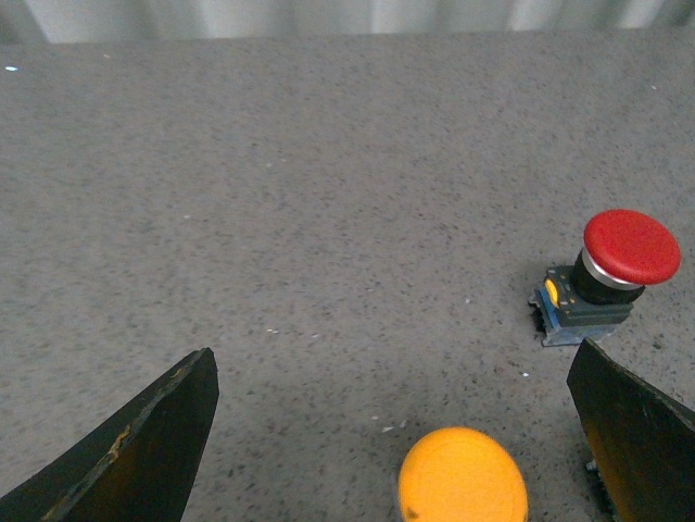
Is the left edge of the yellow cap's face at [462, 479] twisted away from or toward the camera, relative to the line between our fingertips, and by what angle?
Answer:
2 degrees away.
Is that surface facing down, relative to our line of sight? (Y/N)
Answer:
N
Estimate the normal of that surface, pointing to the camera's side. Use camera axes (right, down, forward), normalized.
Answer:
(0.00, -0.62, -0.78)
